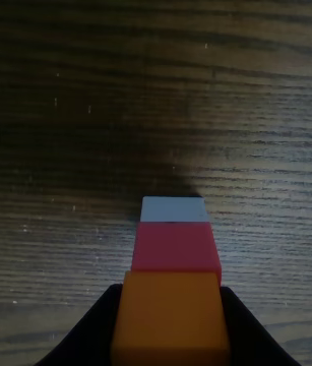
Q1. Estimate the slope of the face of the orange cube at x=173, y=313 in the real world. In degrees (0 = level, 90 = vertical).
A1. 81°

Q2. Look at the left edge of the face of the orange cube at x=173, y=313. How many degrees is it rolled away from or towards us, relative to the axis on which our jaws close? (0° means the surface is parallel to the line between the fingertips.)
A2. towards by 1°

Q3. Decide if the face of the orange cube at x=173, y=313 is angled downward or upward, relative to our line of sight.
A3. up

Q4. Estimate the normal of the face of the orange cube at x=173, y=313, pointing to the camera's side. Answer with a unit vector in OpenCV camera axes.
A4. (-0.01, -0.87, -0.50)

